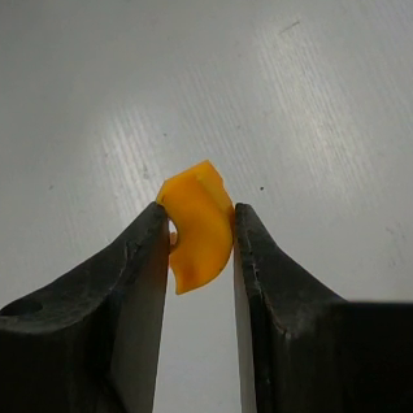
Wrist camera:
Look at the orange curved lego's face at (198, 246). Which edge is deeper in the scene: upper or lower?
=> the lower edge
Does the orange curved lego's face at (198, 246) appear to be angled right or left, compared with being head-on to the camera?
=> left
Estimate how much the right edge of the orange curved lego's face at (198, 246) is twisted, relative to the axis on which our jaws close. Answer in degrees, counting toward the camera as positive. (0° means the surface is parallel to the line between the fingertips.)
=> 4
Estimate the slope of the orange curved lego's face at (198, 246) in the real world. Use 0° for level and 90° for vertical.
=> 41°
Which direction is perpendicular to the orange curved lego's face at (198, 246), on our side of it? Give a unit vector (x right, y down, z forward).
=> [-0.11, 0.57, -0.81]
